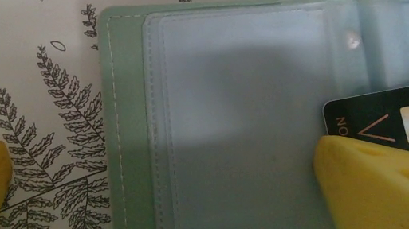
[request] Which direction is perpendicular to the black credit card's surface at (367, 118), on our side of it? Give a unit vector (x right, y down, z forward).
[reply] [0.03, 0.10, -0.99]
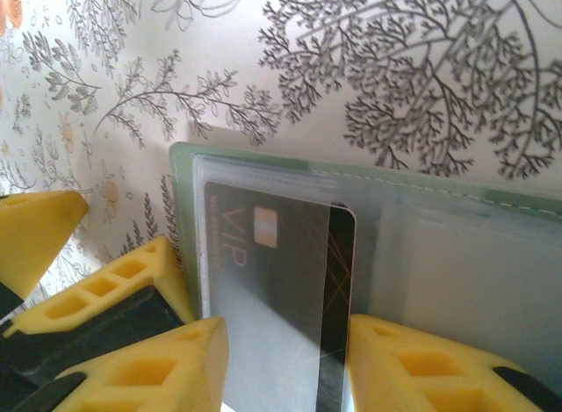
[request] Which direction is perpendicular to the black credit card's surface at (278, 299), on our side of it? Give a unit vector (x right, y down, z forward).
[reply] [-0.60, 0.18, -0.78]
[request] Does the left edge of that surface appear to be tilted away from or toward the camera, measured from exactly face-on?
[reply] Away.
